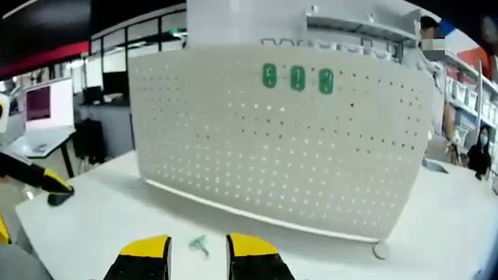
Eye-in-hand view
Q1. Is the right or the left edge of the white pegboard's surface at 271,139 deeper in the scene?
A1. left

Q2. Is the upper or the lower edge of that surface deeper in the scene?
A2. lower

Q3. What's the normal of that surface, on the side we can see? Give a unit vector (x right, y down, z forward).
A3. [-0.29, 0.28, -0.91]

